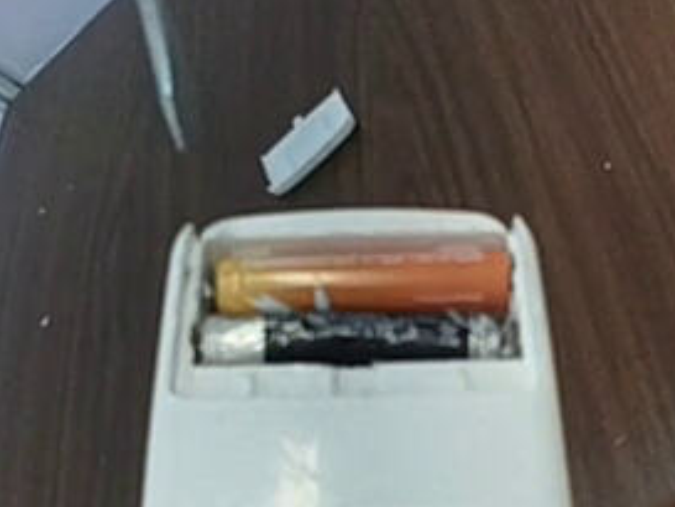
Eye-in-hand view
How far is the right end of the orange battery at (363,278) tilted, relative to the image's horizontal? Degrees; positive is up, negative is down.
0

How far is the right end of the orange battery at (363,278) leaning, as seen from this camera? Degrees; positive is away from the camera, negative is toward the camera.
-1

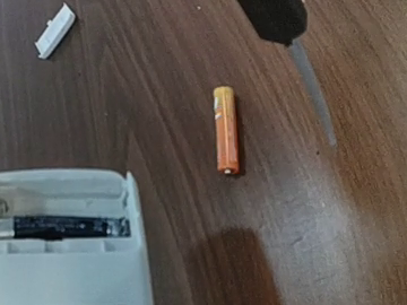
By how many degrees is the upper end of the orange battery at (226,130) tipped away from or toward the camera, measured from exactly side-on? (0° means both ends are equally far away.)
24° away

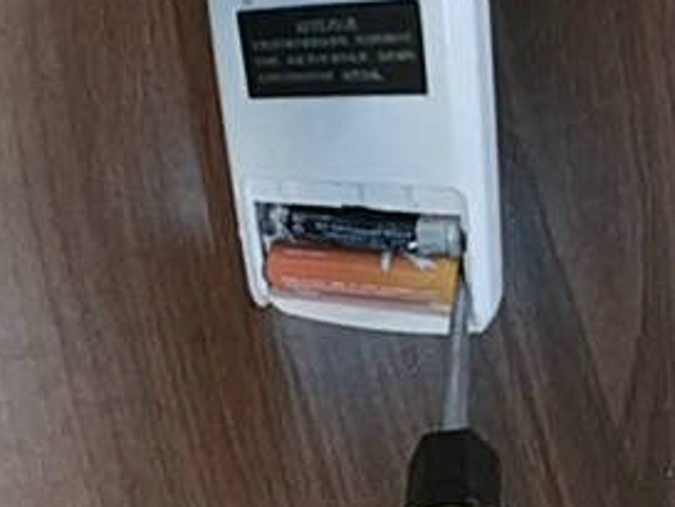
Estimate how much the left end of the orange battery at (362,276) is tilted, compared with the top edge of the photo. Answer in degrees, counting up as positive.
5

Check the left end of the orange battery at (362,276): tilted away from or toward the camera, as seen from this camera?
Away

